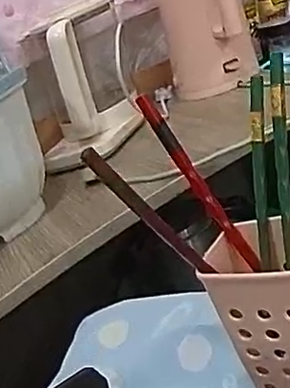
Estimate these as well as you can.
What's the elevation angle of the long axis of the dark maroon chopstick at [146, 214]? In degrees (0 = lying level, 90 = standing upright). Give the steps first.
Ends: left [84, 150]; right [212, 276]
Axis, right to left (right, down, forward): [-0.70, -0.66, -0.27]
Up: [-0.40, -0.84, -0.35]
Result: 69°

